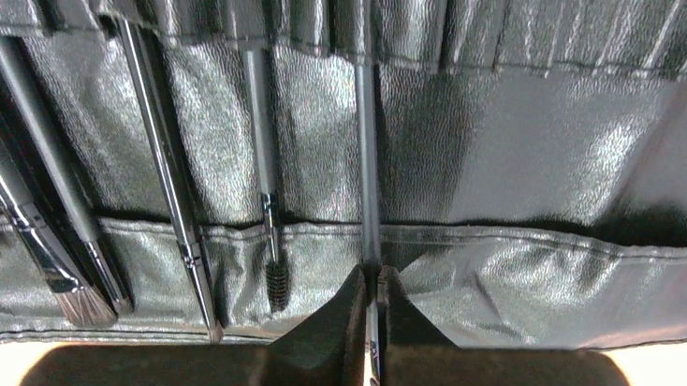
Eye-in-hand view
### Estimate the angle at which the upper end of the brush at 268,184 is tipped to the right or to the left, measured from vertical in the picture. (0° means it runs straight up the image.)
5 deg left

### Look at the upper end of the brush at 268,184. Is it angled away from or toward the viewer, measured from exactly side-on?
toward

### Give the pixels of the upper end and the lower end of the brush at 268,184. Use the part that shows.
255,49 and 280,310

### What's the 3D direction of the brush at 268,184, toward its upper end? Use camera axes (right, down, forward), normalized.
(0.05, -0.80, -0.60)

